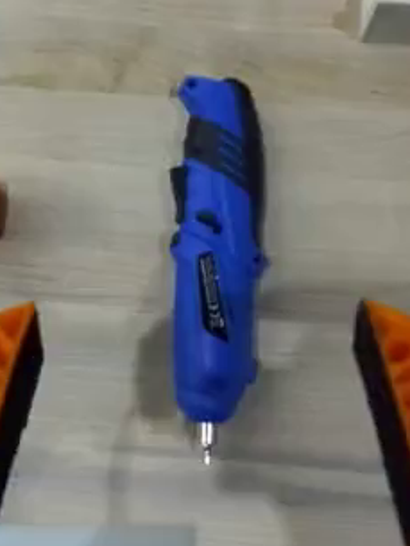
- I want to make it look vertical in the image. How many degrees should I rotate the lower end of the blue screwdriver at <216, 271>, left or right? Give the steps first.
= Ends: lower <205, 464>; upper <227, 77>
Result: turn it right by 3 degrees
